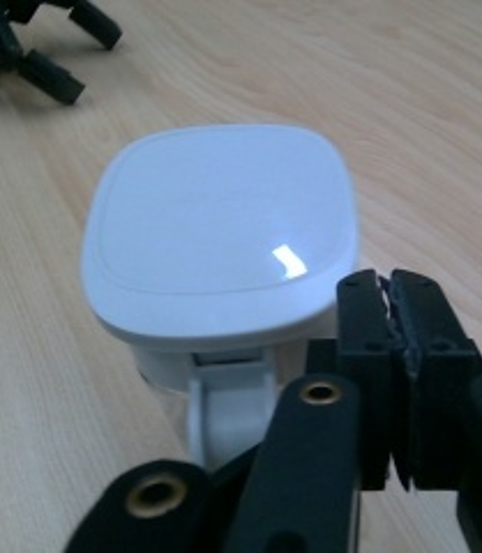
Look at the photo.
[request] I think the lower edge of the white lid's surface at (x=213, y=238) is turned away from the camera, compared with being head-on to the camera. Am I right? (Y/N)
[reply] N
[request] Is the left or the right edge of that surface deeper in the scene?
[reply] The left edge.
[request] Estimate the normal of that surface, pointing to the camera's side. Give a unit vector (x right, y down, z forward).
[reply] [-0.12, -0.61, -0.78]
